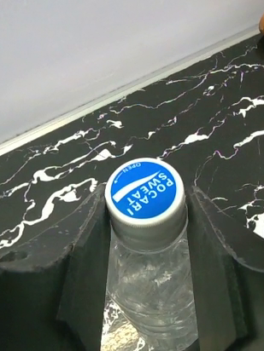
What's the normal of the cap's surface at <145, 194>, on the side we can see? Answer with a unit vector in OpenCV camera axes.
[-0.14, -0.50, -0.85]

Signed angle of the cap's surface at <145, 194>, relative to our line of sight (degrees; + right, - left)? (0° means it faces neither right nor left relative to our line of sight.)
-7

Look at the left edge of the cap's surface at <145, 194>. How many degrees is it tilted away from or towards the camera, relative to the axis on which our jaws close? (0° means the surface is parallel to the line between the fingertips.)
away by 5°

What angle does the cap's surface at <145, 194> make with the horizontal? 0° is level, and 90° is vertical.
3°

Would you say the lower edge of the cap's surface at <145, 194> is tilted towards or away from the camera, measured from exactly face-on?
towards

